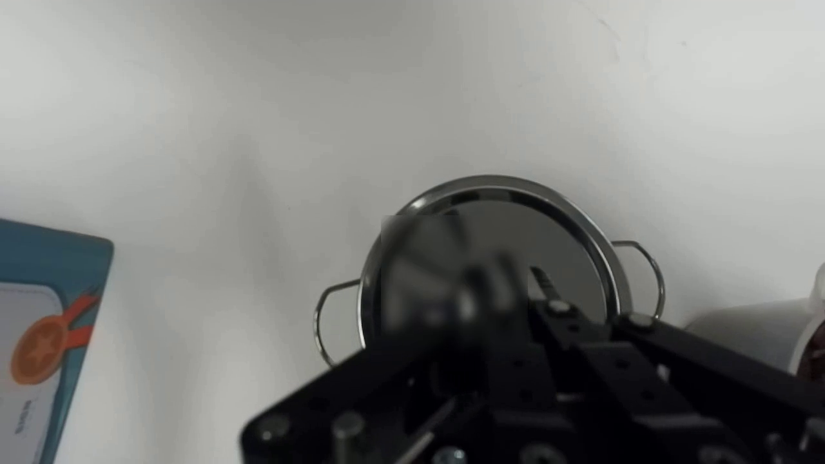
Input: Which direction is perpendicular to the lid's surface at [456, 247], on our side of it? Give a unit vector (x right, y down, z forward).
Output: (0.02, -0.25, -0.97)
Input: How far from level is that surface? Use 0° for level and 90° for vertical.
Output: 5°
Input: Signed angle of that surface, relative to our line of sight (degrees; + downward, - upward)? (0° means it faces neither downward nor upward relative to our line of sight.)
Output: -13
